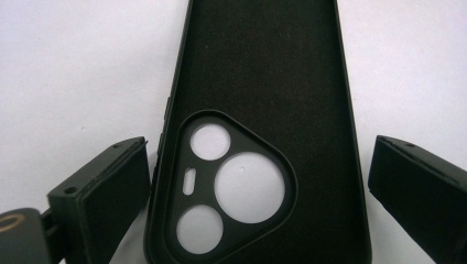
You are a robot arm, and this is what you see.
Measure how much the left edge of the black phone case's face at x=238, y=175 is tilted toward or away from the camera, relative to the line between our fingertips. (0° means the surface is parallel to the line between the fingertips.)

Toward the camera by 3°.

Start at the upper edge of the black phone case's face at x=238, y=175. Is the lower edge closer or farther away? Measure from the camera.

Closer.

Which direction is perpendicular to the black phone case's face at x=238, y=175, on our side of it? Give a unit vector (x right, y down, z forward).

(0.05, -0.34, -0.94)

